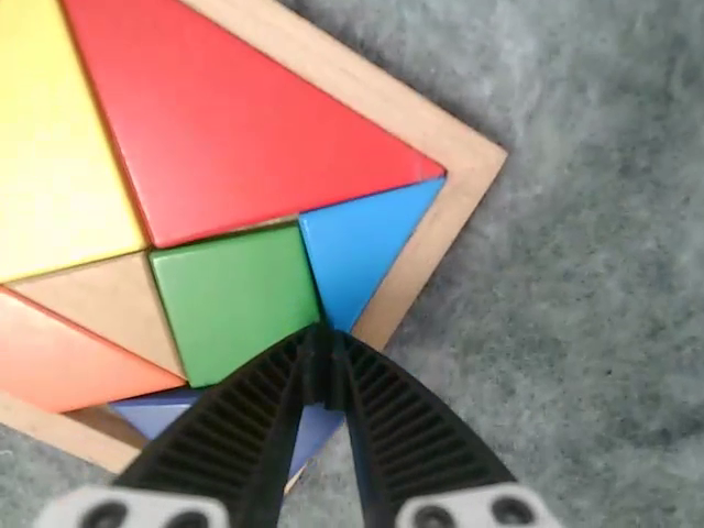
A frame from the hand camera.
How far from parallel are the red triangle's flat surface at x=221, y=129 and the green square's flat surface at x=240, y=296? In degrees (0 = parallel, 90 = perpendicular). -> 1°
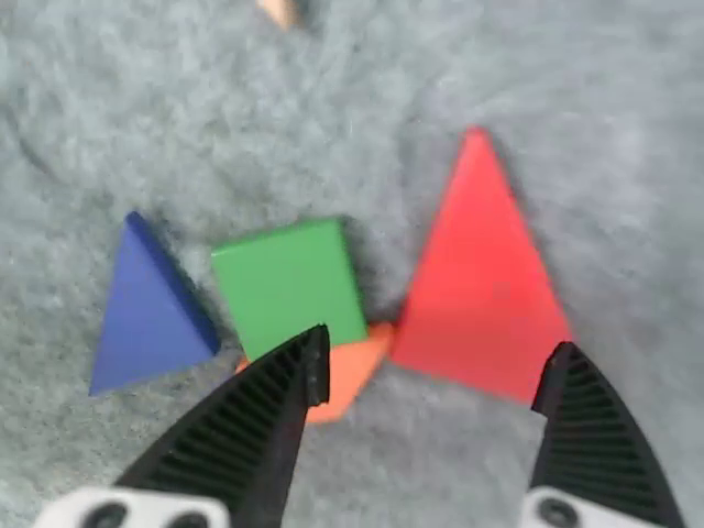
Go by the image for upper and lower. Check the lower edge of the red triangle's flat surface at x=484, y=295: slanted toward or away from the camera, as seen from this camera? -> away
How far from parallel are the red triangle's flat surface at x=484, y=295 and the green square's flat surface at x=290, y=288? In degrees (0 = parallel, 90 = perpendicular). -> 0°
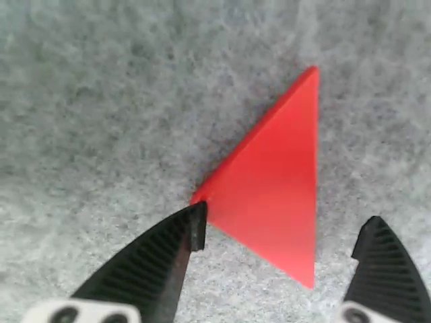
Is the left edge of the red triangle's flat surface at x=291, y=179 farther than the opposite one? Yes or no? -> no
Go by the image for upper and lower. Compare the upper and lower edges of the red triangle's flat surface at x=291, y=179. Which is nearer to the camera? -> upper
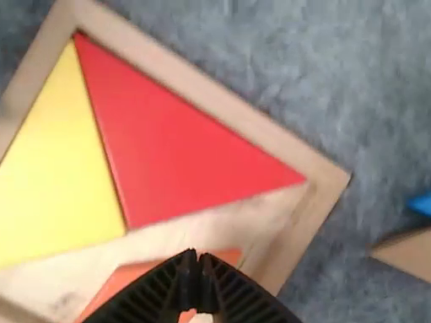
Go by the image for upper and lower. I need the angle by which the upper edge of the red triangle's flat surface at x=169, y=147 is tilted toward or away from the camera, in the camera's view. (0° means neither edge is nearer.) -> 0°
